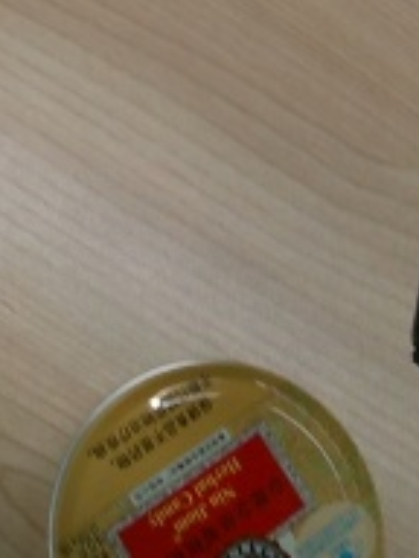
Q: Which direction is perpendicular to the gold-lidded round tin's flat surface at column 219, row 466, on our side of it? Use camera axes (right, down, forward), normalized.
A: [0.23, -0.22, -0.95]
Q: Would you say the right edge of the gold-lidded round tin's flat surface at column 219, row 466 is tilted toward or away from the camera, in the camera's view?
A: Away.
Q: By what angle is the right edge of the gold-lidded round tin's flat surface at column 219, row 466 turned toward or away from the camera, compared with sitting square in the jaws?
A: 8 degrees away.
